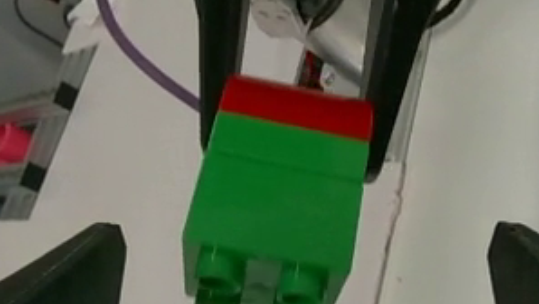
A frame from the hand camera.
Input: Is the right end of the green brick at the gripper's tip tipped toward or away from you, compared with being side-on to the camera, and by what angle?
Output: toward by 1 deg
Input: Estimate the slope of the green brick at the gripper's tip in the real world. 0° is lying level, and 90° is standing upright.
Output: 45 deg
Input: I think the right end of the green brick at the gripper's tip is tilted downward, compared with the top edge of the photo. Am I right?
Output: yes
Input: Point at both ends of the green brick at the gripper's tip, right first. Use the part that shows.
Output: x=367, y=162 and x=212, y=129
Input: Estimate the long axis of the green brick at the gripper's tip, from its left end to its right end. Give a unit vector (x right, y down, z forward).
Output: x=0.98, y=0.21, z=-0.04
